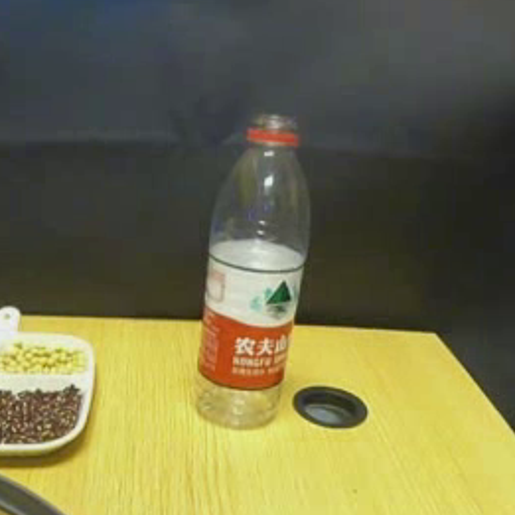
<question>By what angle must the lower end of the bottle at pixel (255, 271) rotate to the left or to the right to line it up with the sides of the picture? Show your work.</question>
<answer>Ends: lower (230, 427); upper (274, 115)
Result: Turn it 8° right.</answer>
